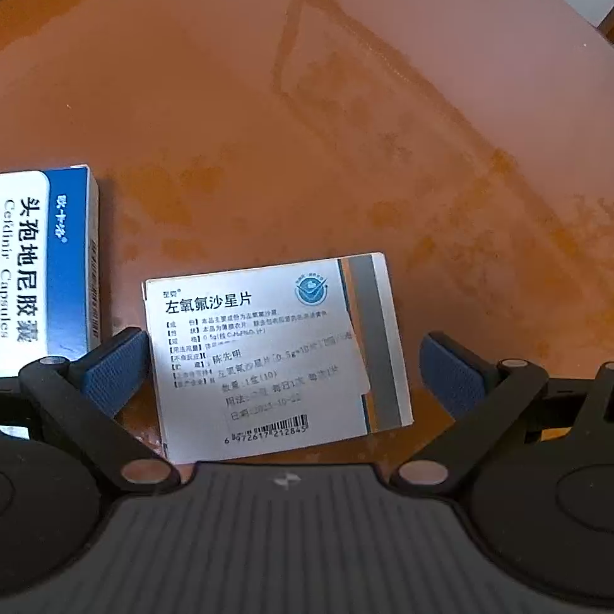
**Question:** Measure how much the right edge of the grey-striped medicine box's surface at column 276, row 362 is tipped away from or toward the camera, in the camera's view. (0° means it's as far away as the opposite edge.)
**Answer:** 7 deg away from the camera

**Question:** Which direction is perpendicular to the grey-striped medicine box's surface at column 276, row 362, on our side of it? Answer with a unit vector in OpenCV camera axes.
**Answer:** x=0.18, y=-0.15, z=-0.97

